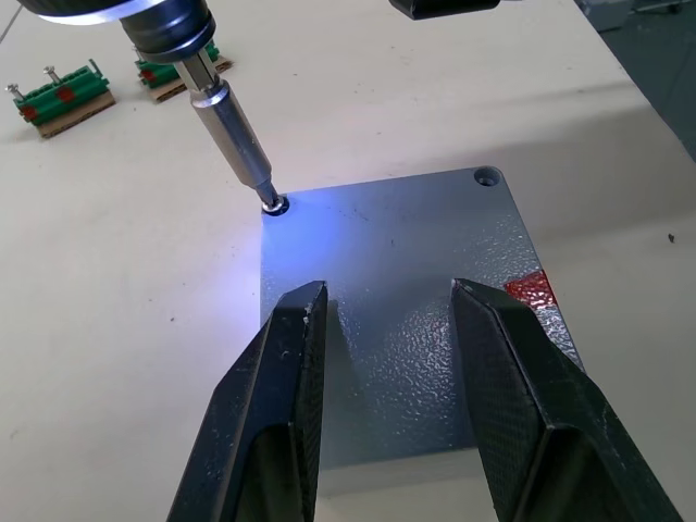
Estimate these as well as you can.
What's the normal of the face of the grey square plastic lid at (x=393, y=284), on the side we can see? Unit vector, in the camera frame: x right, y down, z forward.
(-0.10, -0.48, -0.87)
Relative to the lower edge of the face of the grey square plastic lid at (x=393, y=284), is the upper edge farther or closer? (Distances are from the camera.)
farther
